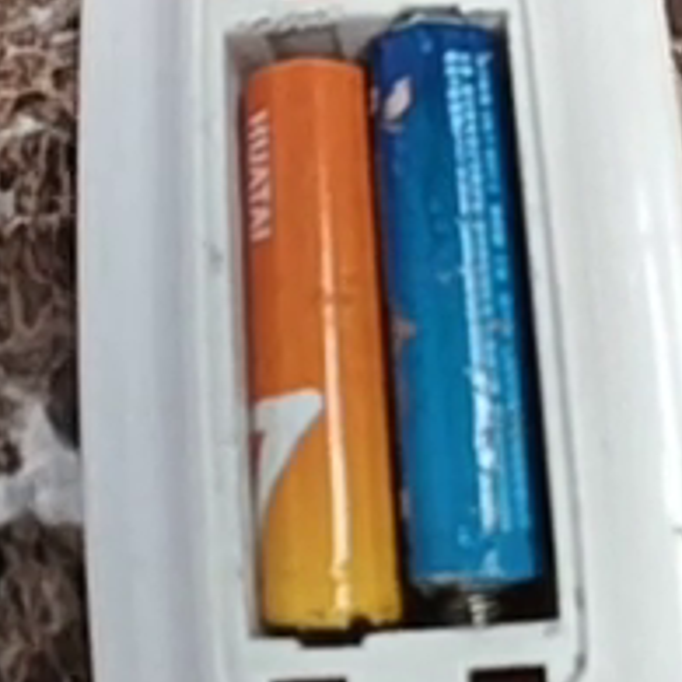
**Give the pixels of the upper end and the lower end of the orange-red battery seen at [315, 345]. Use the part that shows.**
[300, 60] and [335, 631]

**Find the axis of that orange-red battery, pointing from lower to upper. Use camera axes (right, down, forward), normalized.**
(-0.06, -0.97, 0.24)

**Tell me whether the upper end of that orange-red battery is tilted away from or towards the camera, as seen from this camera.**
away from the camera

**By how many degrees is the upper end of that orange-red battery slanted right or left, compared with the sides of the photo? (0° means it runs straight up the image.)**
3° left

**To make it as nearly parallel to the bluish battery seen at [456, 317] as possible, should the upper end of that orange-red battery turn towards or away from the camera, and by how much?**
turn it 1° towards the camera

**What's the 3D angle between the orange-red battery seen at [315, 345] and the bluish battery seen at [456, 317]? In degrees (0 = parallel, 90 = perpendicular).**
1°

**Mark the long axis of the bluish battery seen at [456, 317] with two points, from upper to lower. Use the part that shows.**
[431, 17] and [478, 618]

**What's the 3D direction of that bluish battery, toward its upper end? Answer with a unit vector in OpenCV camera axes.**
(-0.06, -0.97, 0.22)

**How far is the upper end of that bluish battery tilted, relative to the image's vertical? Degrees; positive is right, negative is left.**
-4

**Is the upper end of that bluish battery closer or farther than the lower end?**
farther

